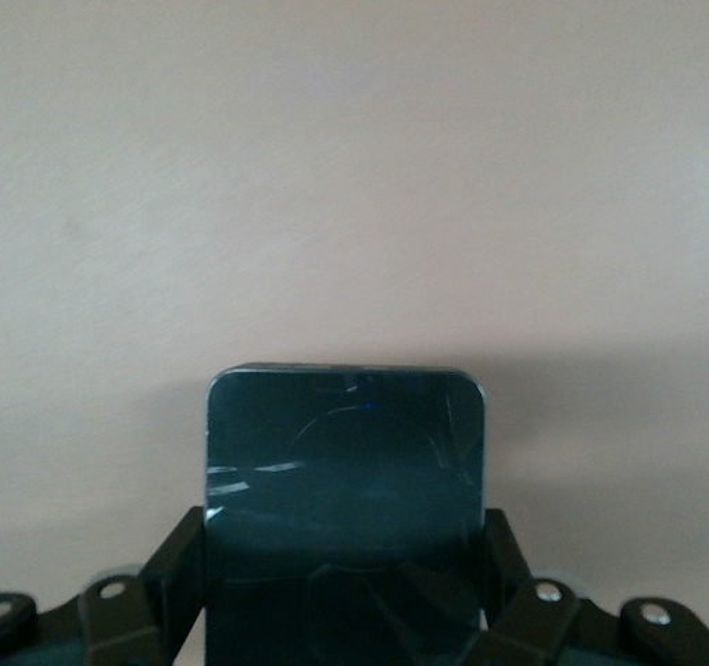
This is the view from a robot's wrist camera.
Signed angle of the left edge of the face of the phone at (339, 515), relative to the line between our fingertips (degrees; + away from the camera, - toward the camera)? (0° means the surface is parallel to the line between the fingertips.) -2
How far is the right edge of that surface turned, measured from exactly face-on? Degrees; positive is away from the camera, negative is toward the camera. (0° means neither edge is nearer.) -2
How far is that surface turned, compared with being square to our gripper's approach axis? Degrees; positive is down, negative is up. -7
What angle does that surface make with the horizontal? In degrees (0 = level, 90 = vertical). 2 degrees
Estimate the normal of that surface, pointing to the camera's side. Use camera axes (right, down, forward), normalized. [-0.01, -0.01, -1.00]
